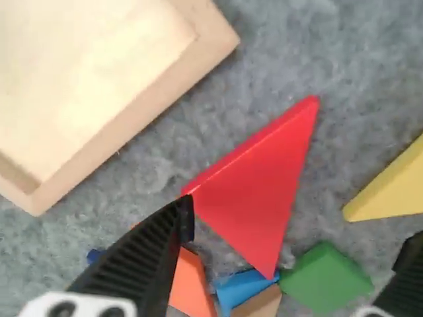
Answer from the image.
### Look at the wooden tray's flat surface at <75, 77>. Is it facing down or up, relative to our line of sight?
down

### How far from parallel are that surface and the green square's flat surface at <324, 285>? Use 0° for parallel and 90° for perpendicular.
3 deg

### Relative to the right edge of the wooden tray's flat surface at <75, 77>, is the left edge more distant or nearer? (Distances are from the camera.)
more distant

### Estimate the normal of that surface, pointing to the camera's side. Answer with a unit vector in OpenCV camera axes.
(-0.08, 0.44, -0.89)

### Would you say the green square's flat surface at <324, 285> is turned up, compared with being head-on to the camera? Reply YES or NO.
NO

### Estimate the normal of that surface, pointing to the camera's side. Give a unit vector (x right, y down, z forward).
(-0.11, 0.48, -0.87)

